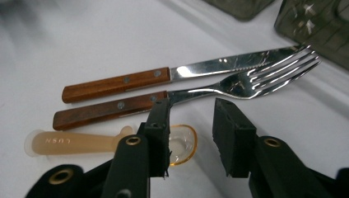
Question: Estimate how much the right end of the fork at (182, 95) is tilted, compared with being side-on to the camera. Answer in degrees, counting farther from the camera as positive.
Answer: -3

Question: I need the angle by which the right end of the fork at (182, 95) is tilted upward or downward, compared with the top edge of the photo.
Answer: up by 11 deg

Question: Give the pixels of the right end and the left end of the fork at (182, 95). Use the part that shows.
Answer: (321, 69) and (51, 120)

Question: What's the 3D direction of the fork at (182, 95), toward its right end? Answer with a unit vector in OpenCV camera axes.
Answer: (0.98, -0.19, -0.08)

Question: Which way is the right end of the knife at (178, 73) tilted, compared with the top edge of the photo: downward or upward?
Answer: up

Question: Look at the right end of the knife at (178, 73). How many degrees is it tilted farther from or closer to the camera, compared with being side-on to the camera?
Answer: closer by 3 deg

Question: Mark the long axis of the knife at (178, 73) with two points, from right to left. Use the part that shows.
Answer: (302, 50) and (61, 95)

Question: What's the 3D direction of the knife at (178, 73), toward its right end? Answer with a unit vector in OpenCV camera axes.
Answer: (0.98, -0.17, -0.08)

